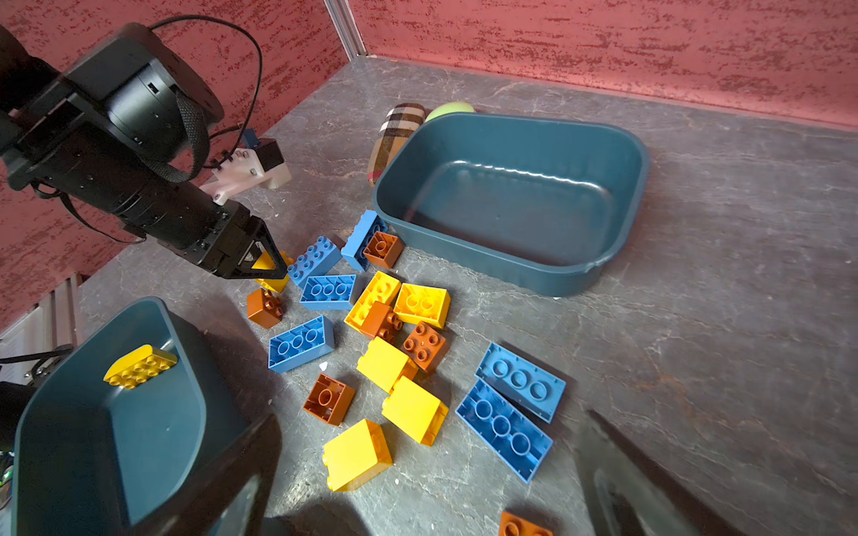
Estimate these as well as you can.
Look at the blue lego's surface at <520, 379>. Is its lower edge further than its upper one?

no

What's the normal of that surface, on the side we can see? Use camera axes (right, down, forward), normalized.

[-0.29, -0.53, -0.80]

